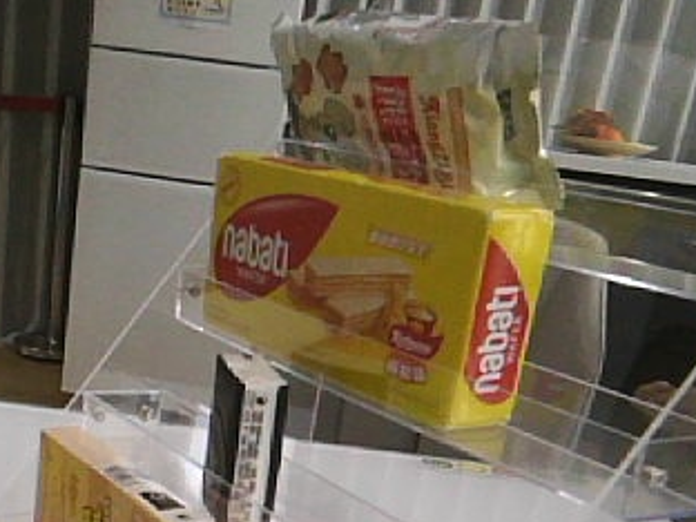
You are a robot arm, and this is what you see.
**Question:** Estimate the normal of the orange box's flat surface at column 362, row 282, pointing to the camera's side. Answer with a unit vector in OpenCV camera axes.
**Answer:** x=-0.75, y=0.02, z=-0.66

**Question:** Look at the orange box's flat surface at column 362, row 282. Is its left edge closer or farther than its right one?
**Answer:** farther

